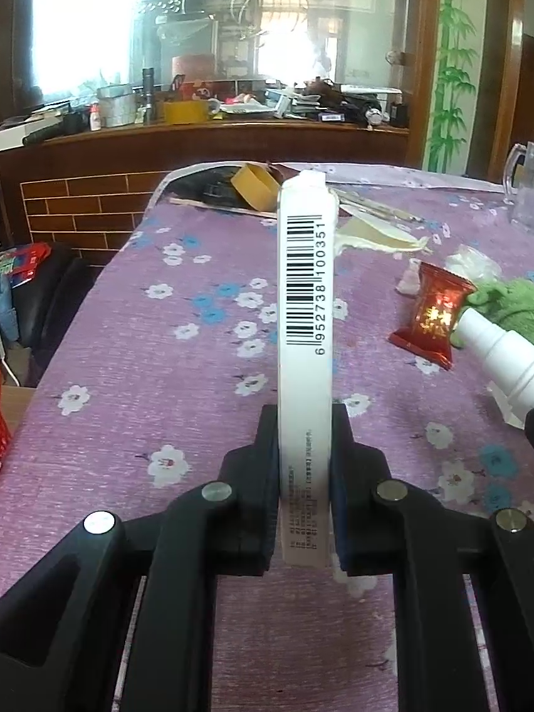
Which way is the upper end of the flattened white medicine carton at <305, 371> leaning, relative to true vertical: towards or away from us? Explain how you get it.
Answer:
Ends: upper <306, 170>; lower <305, 570>
Axis, lower to upper (right, down, forward): (-0.01, -0.99, -0.16)
Up: (0.01, -0.76, -0.65)
Result: away from us
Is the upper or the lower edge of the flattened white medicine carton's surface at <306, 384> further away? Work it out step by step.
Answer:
Normal (right, down, forward): (-0.21, 0.15, -0.97)
Result: the lower edge
